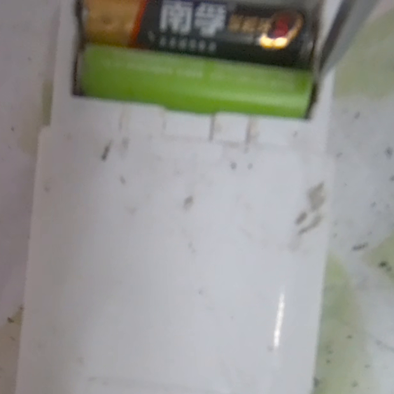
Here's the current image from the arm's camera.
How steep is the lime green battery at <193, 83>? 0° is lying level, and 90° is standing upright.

14 degrees

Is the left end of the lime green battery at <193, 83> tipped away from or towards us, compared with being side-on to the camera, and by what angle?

2 degrees towards

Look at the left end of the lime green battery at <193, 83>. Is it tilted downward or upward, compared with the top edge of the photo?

up

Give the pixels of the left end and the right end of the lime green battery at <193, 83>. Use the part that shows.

<78, 66> and <310, 100>

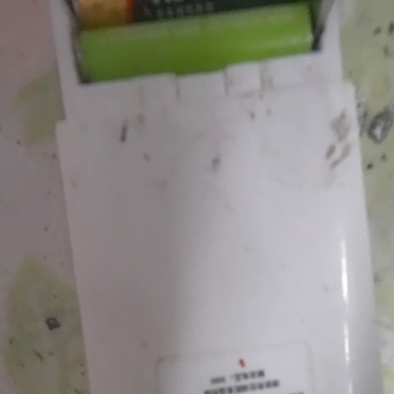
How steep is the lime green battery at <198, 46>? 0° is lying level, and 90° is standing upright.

9 degrees

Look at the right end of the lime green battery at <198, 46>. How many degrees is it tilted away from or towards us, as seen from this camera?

4 degrees towards

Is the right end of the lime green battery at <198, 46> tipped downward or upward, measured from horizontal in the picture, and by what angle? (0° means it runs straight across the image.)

5 degrees up

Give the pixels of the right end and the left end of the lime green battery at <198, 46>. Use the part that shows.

<312, 36> and <79, 56>

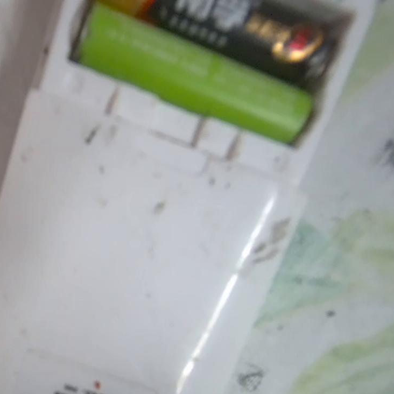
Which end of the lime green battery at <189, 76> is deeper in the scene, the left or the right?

right

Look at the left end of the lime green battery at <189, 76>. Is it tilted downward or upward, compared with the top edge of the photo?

up

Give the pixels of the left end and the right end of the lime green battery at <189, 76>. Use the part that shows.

<82, 31> and <305, 124>

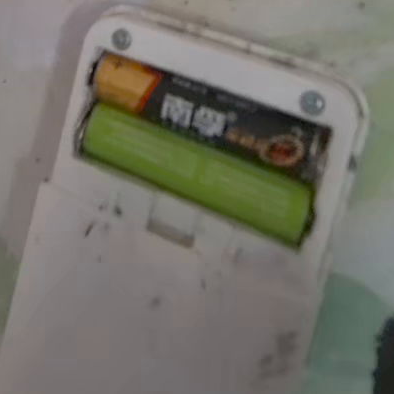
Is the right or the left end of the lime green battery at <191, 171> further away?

left

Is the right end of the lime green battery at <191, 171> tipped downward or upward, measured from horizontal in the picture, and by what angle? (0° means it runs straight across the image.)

24 degrees down

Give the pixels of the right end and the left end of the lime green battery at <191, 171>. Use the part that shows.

<309, 224> and <85, 124>

